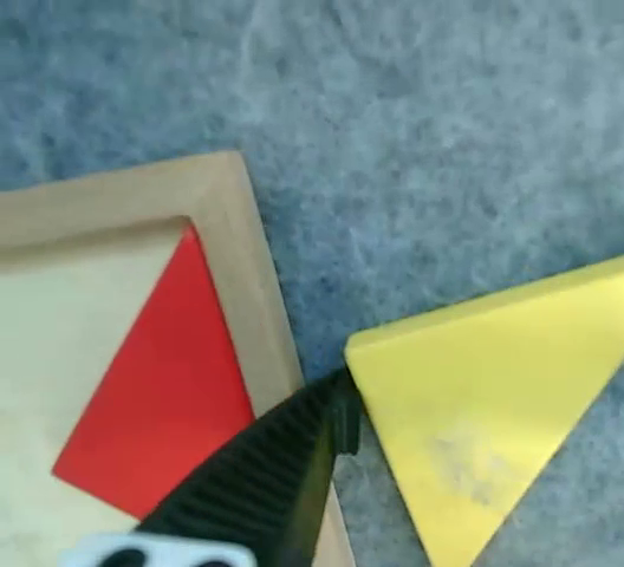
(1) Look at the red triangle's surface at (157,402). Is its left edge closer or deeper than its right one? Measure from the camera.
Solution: deeper
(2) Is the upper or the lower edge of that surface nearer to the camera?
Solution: upper
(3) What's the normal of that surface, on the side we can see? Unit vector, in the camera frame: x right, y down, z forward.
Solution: [-0.19, 0.34, -0.92]
